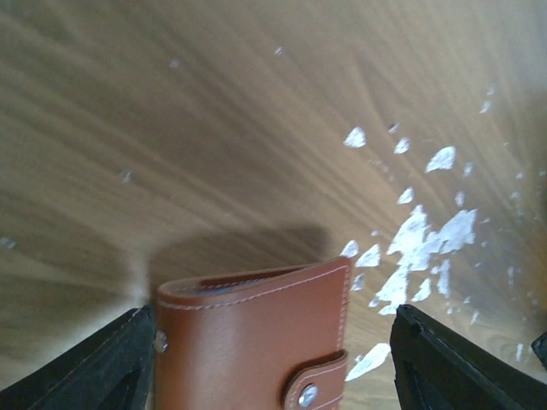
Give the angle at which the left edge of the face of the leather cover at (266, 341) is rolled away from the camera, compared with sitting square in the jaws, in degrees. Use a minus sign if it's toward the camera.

-36

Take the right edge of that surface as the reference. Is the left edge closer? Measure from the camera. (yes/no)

yes

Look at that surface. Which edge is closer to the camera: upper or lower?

upper

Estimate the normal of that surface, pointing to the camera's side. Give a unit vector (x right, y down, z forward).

(0.60, 0.19, -0.78)

